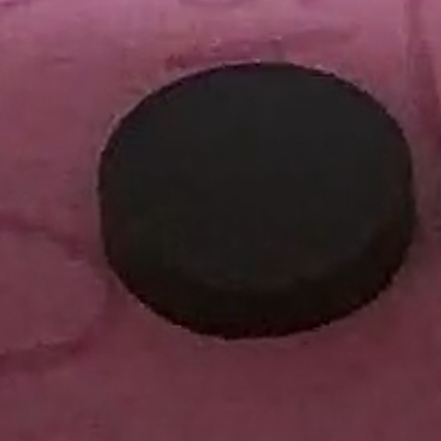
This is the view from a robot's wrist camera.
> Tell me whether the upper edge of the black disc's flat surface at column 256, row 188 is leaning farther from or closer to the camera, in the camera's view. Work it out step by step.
Normal (right, down, forward): (-0.05, -0.65, -0.76)
Result: Farther
